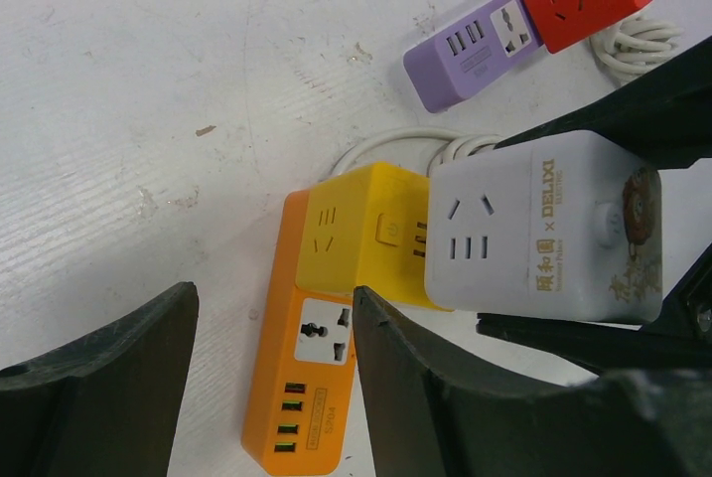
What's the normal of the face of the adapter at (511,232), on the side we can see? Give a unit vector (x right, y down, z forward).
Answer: (-0.76, -0.13, -0.63)
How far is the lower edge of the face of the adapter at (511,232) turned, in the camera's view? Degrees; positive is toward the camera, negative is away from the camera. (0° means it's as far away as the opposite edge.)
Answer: 9
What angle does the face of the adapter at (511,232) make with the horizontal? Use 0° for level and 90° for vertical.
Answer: 84 degrees
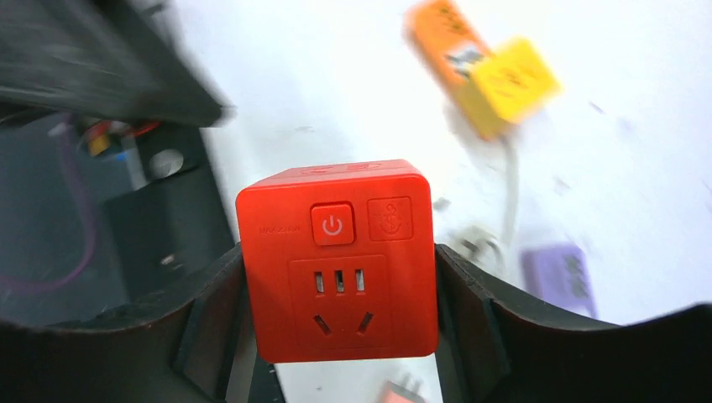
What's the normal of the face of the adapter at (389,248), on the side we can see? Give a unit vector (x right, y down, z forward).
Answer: (-0.07, 0.10, -0.99)
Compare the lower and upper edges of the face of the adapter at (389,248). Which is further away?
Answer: Lower
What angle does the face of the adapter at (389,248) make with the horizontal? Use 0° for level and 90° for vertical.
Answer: 11 degrees
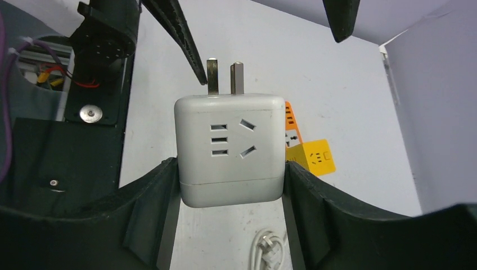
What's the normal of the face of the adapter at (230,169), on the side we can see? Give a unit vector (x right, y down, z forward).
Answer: (0.14, 0.16, -0.98)
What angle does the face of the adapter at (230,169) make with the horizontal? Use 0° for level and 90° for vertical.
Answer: 32 degrees
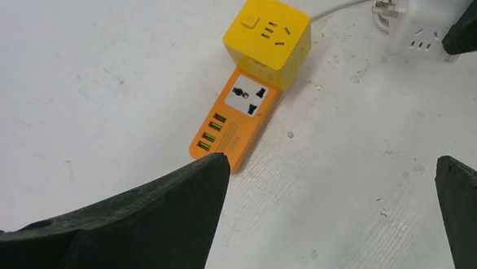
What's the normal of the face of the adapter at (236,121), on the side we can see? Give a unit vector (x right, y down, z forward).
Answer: (-0.19, -0.14, -0.97)
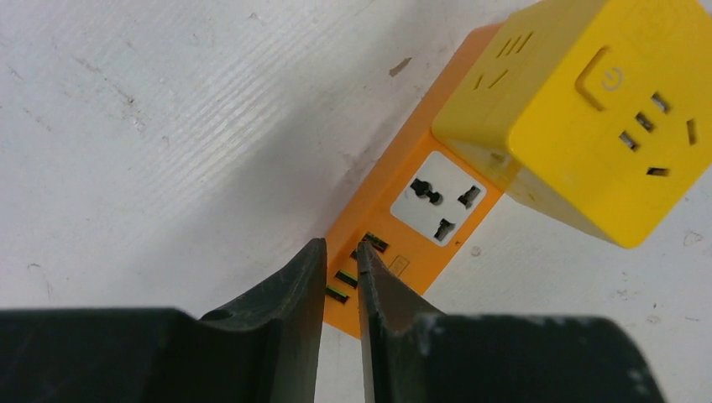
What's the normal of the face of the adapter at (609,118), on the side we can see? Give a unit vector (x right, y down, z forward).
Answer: (0.13, 0.27, -0.95)
